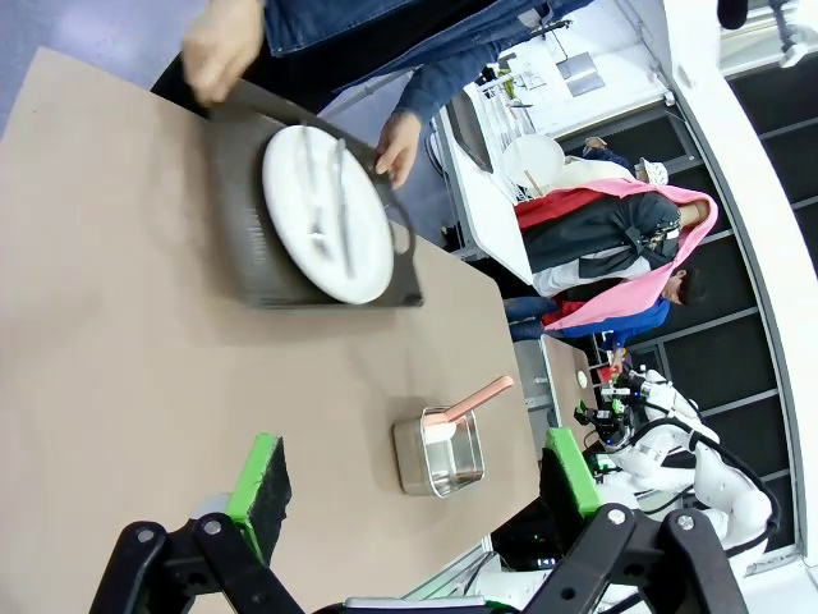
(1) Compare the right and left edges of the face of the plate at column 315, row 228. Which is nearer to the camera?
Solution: left
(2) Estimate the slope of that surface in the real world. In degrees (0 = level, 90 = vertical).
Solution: 3 degrees
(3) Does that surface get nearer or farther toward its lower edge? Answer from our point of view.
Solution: nearer
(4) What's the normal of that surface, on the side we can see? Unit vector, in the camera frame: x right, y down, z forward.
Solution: (0.82, -0.27, -0.51)
